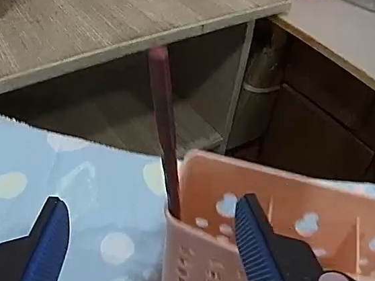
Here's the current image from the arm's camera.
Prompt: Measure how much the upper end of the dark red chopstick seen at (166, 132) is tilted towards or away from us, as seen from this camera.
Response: 46° towards us

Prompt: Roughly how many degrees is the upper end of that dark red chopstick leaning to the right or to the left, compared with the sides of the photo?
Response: 6° to the left

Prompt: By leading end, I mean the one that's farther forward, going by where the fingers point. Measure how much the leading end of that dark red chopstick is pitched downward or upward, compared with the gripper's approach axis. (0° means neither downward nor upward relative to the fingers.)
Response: 67° downward

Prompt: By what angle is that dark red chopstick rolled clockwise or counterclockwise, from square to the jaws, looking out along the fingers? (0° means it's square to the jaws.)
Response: 7° counterclockwise

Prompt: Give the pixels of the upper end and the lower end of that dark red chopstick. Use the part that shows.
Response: (157, 46) and (175, 218)

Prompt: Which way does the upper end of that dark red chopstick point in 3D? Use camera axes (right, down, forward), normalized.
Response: (-0.04, -0.70, -0.71)

